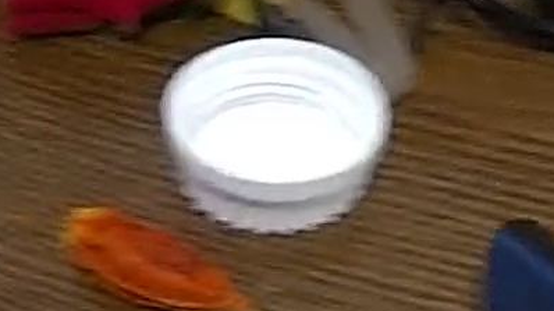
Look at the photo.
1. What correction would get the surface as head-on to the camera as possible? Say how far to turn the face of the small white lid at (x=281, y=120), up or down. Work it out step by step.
Normal (right, down, forward): (0.00, -0.69, -0.72)
Result: Turn it down by 46 degrees
